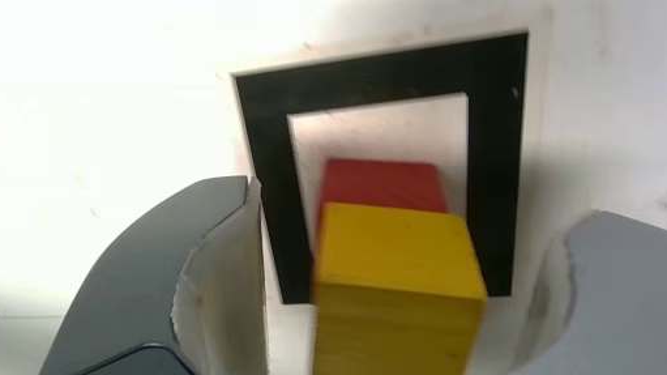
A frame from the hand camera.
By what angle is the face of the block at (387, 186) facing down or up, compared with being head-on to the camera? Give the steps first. Normal (right, down, forward): x=0.04, y=-0.86, z=-0.51
Result: 60° up.
